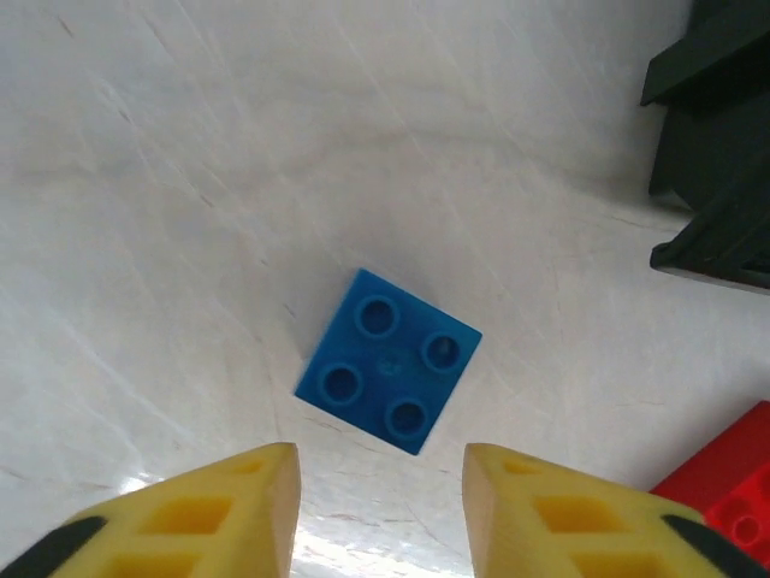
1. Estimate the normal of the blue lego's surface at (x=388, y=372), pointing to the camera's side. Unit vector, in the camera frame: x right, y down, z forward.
x=0.14, y=0.03, z=-0.99
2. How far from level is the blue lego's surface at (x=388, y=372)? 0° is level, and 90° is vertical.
1°
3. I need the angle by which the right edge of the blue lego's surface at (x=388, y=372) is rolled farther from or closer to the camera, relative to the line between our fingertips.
farther from the camera by 7°
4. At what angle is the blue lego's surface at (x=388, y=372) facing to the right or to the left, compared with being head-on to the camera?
to the right by 8°
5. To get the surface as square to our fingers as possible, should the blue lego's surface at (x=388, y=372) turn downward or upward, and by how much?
turn it downward by 24°
